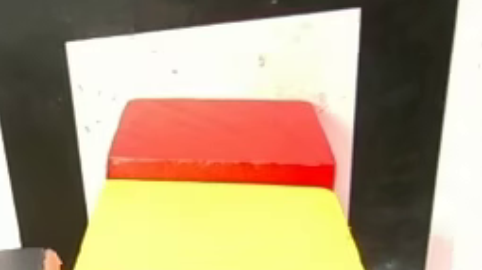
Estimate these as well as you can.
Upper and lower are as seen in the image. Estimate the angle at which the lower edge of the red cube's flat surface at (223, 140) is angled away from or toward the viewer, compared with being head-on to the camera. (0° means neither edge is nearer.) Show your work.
Normal (right, down, forward): [0.05, -0.96, -0.28]
Result: Toward the viewer by 73°.

